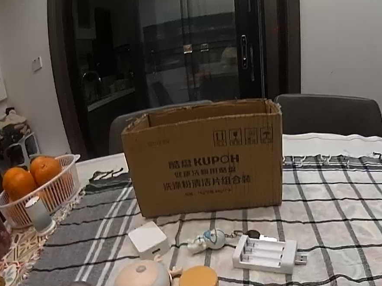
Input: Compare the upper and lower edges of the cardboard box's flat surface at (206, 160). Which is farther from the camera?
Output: the lower edge
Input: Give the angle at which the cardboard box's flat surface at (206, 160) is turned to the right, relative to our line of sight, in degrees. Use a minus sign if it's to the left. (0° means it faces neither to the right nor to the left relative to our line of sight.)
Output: -6
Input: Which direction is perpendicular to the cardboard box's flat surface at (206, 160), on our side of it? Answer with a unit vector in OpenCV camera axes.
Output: x=-0.15, y=0.33, z=-0.93
